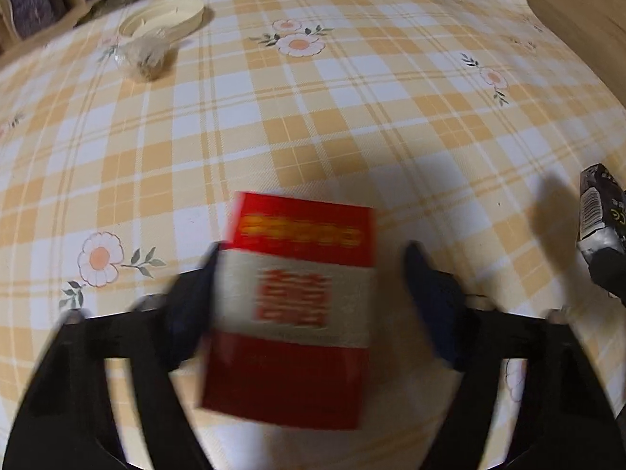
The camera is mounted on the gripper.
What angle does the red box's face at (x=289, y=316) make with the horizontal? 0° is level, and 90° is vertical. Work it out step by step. Normal (right, down, forward): [0.06, -0.34, -0.94]
Up: [0.06, -0.37, -0.93]
Result: 2 deg
